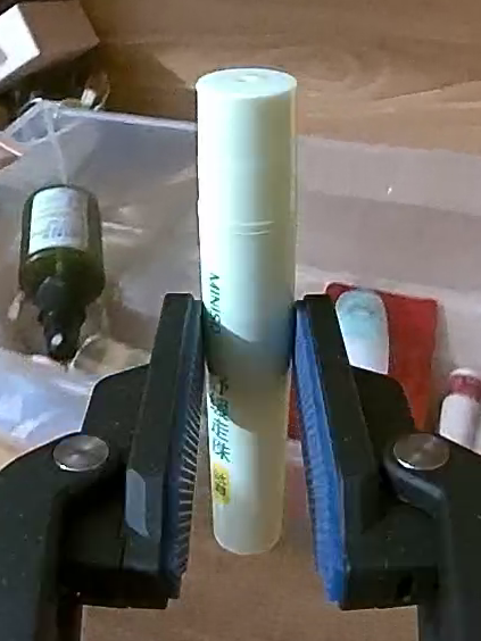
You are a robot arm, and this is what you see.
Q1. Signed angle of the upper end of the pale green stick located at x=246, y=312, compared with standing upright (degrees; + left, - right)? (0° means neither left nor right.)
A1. -8

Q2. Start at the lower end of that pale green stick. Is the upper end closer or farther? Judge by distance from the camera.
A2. Closer

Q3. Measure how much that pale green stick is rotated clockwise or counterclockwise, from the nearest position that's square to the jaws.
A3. Counterclockwise by 1°

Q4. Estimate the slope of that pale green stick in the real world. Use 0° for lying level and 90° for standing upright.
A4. 73°

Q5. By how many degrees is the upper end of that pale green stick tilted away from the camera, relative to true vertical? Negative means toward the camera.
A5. 16

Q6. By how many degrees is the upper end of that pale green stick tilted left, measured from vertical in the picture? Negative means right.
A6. 0

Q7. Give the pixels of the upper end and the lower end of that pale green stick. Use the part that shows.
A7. x=246, y=68 and x=246, y=555

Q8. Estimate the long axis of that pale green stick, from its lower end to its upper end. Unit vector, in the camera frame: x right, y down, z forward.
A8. [-0.01, -0.87, -0.49]

